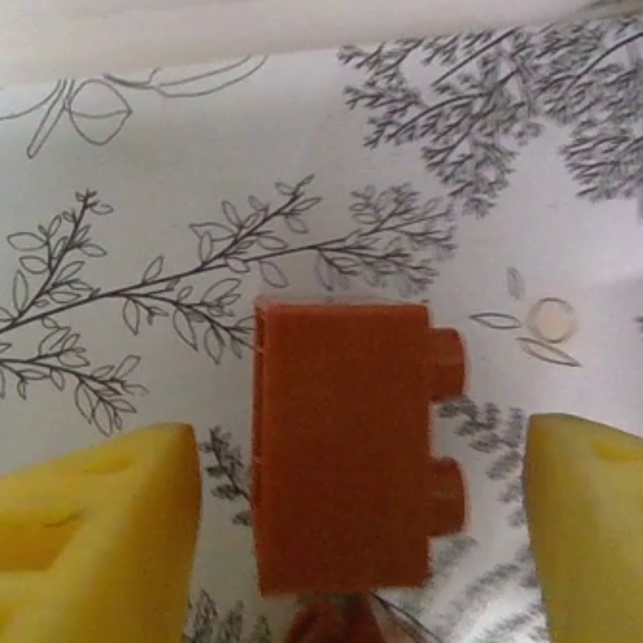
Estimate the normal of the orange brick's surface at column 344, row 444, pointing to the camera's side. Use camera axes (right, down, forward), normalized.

x=0.07, y=0.11, z=-0.99

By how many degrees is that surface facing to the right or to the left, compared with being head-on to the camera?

to the right by 6°

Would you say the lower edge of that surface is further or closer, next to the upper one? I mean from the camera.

further

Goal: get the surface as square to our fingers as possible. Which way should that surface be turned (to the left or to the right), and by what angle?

turn it to the left by 8°

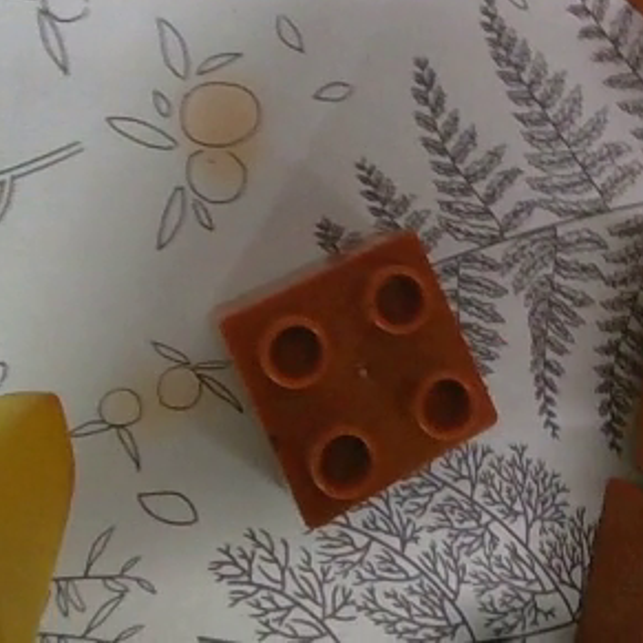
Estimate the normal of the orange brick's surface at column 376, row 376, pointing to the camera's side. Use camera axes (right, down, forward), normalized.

x=0.10, y=0.06, z=-0.99

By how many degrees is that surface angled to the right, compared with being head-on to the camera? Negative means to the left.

10

